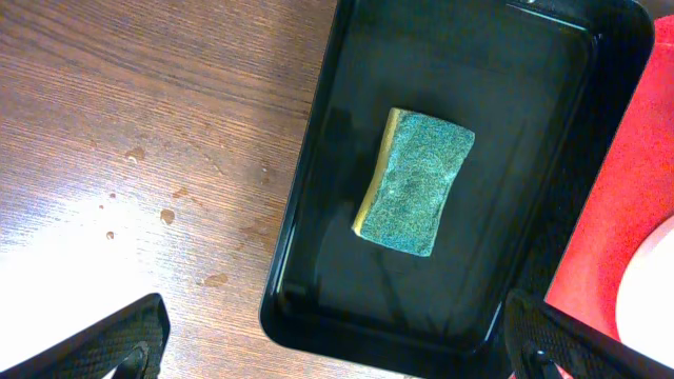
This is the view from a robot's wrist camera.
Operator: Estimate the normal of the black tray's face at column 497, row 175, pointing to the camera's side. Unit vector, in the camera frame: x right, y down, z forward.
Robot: x=0.00, y=0.19, z=-0.98
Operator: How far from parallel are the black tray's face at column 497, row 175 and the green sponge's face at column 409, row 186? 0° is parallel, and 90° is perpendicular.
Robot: 2 deg
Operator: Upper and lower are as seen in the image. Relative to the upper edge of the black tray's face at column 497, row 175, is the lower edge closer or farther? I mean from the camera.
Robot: farther
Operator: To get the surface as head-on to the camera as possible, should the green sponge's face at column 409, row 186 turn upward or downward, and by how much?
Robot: turn it upward by 10 deg
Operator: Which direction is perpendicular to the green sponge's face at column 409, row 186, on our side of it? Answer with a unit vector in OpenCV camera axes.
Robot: x=-0.02, y=0.18, z=-0.98
